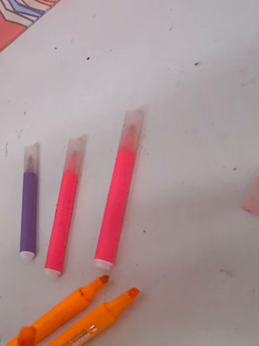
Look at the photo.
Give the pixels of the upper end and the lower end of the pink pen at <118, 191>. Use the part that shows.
<136, 109> and <101, 269>
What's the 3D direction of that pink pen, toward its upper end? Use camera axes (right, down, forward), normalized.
(0.17, -0.89, 0.42)
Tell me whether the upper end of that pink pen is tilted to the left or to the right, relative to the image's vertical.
To the right.
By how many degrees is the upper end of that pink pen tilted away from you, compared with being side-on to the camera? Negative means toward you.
23
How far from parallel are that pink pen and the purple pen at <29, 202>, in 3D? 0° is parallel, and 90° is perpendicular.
20 deg.
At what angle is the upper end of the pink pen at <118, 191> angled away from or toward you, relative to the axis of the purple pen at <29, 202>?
12 deg toward me.
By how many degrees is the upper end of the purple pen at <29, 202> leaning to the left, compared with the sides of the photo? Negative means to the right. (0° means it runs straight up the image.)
-2
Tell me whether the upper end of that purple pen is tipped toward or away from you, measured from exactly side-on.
Away from me.
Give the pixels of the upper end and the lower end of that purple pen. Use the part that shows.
<31, 143> and <27, 260>
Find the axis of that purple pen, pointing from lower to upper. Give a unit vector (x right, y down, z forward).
(-0.12, -0.80, 0.59)
